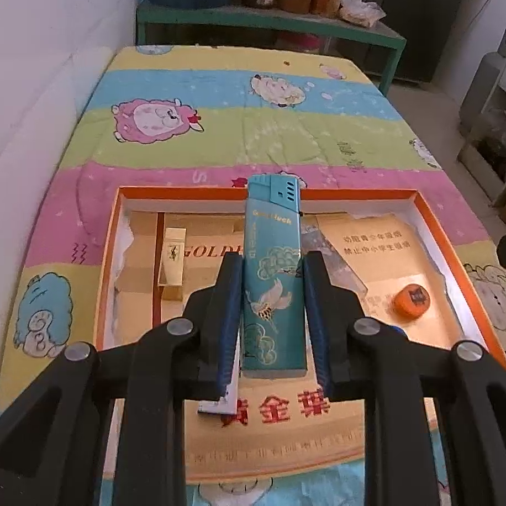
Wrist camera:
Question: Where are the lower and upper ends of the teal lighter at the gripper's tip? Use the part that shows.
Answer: 274,378 and 269,174

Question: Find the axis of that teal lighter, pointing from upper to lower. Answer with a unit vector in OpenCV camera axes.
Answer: [0.00, 0.92, -0.39]

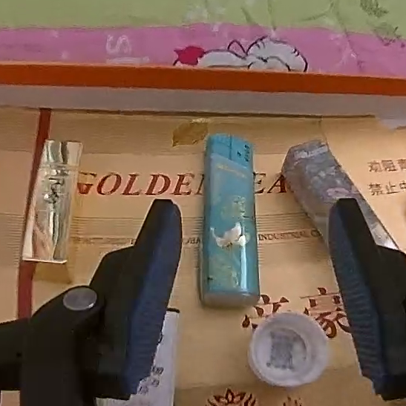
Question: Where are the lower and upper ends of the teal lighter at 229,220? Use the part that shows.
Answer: 229,306 and 230,133

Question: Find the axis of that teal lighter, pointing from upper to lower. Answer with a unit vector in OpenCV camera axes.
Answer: [-0.04, 0.85, -0.53]

